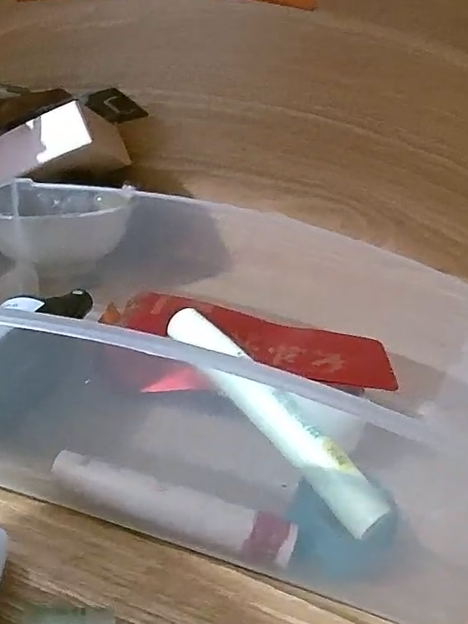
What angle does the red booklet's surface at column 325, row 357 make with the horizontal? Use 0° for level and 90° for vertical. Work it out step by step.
Normal (right, down, forward): [0.00, -0.93, -0.38]
Up: [0.17, -0.90, -0.41]
Result: 10°

